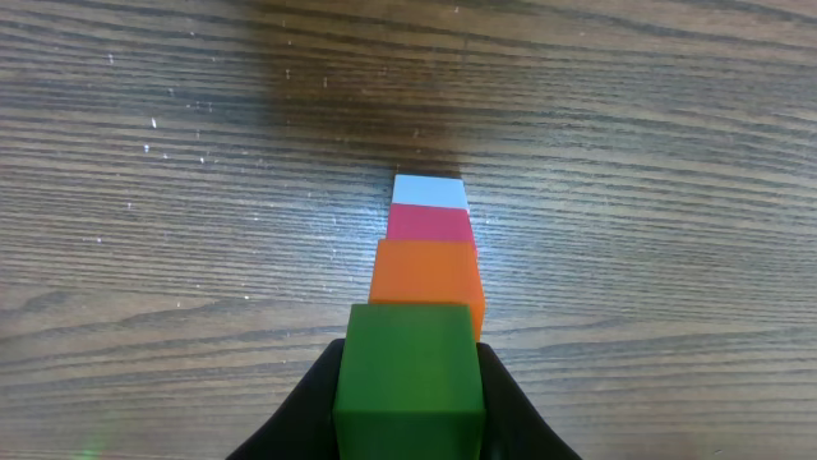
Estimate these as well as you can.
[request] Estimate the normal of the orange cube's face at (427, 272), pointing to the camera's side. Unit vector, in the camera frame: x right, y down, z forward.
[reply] (0.01, -0.85, -0.53)
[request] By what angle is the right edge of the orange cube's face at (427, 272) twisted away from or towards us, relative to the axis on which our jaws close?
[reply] 0°.
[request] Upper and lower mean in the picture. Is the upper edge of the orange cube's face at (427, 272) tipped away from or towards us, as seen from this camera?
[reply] Away from us.
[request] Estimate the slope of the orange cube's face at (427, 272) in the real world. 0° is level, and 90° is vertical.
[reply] 86°.
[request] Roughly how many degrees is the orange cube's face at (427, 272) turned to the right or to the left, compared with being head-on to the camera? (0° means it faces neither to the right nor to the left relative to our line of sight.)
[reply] To the right by 4°.
